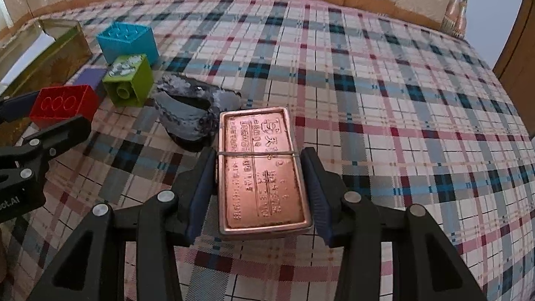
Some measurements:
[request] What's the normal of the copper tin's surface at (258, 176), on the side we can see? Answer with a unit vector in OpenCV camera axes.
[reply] (0.01, -0.48, -0.87)
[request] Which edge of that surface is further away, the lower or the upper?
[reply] Upper.
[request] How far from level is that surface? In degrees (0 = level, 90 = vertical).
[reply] 2°.
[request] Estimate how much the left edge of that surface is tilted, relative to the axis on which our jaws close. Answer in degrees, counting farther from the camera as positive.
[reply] 2
